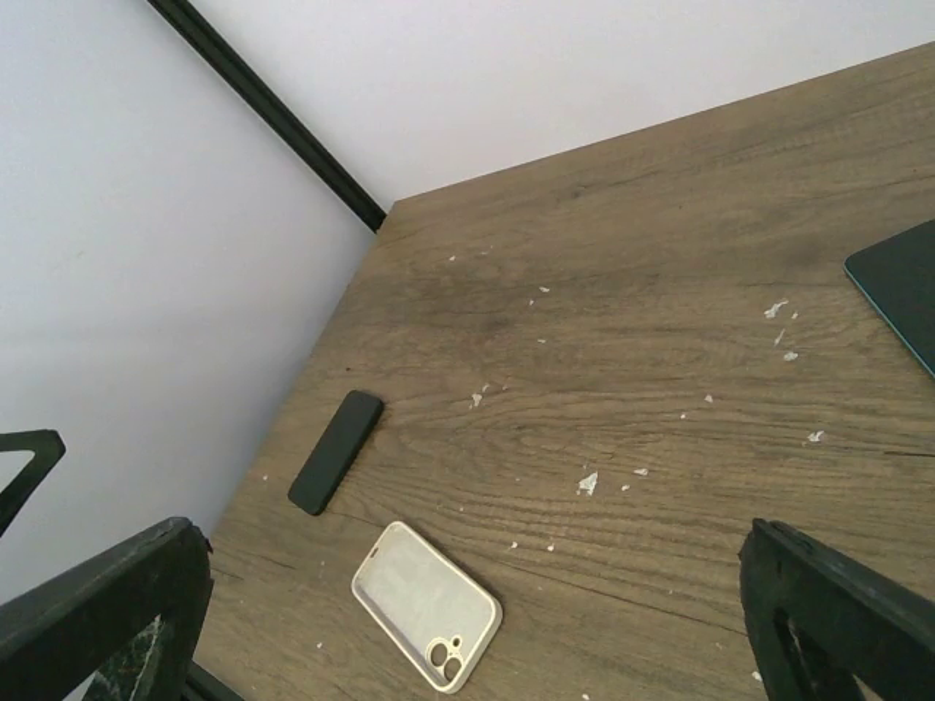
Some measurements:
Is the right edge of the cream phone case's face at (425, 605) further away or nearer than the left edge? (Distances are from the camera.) Nearer.
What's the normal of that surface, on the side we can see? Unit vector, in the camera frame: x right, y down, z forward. (-0.57, -0.55, -0.62)
